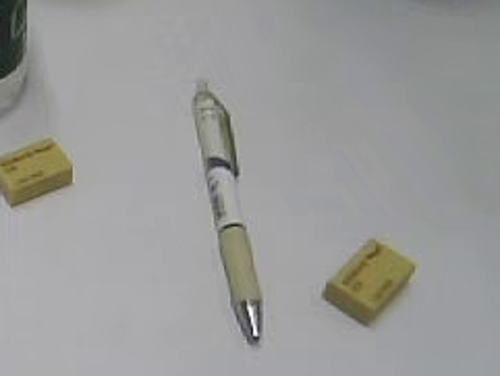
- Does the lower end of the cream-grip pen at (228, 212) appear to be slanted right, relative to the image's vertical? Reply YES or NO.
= YES
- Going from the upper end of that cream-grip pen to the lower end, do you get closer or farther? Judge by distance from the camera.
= closer
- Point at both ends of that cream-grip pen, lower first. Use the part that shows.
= (253, 344) and (204, 80)
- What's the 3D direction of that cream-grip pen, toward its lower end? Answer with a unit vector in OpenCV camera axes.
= (0.15, 0.74, -0.66)
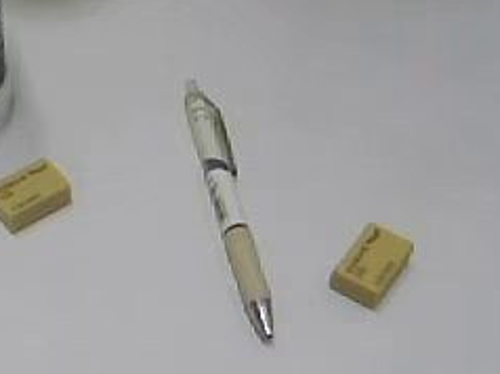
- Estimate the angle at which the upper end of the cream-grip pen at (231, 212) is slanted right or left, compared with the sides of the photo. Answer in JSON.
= {"direction": "left", "degrees": 15}
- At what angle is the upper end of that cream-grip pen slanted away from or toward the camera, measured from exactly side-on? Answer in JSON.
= {"direction": "away", "degrees": 41}
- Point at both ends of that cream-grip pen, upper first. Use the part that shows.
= (194, 79) and (267, 342)
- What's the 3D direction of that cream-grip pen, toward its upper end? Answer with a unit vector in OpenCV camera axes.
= (-0.22, -0.72, 0.66)
